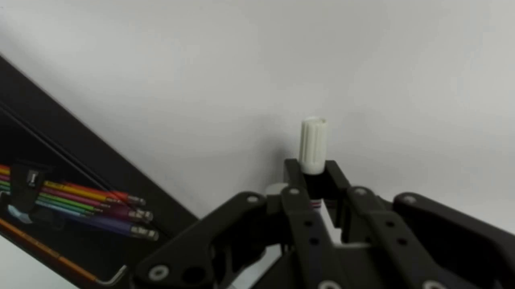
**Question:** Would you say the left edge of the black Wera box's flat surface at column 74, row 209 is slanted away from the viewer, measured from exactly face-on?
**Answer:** Yes

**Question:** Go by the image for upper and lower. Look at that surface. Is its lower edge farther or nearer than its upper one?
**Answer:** Farther

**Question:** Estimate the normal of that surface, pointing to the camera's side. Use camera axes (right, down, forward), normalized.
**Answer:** (-0.08, 0.39, -0.92)

